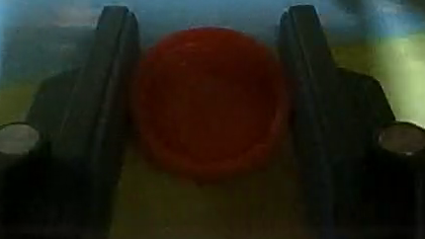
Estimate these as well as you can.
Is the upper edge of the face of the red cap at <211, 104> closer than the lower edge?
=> Nope
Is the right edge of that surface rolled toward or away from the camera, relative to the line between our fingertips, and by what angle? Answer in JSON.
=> {"direction": "away", "degrees": 2}
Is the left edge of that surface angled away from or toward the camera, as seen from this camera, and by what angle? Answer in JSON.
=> {"direction": "toward", "degrees": 3}
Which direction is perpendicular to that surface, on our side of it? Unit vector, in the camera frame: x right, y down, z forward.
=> [0.05, -0.13, -0.99]
